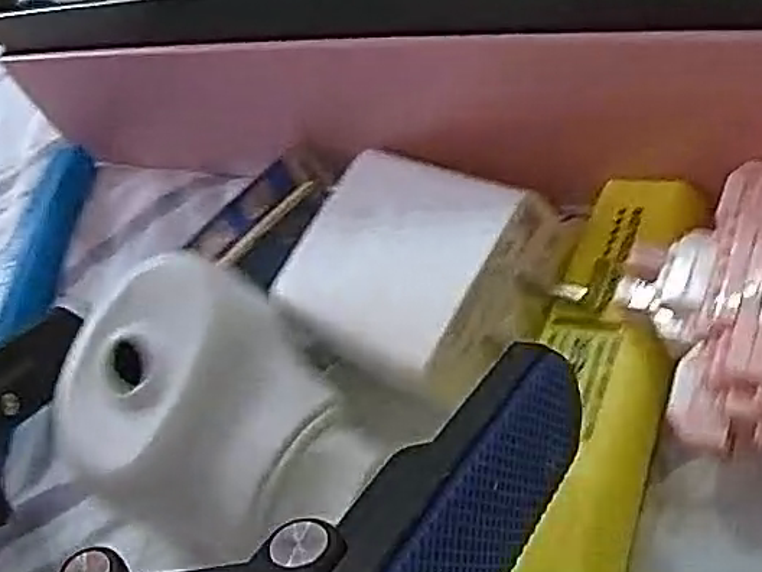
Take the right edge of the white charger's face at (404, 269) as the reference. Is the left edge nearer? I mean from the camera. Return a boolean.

false

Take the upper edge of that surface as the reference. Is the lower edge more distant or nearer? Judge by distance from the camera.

nearer

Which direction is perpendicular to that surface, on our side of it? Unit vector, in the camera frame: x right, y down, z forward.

x=-0.58, y=-0.52, z=-0.62

